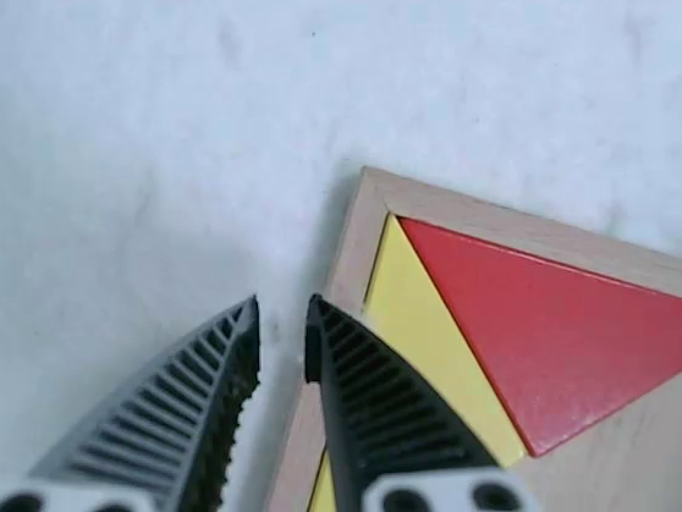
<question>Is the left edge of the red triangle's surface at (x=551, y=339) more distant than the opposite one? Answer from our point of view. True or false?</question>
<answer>false</answer>
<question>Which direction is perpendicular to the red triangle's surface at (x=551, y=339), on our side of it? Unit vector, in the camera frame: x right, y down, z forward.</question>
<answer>x=0.13, y=0.00, z=-0.99</answer>
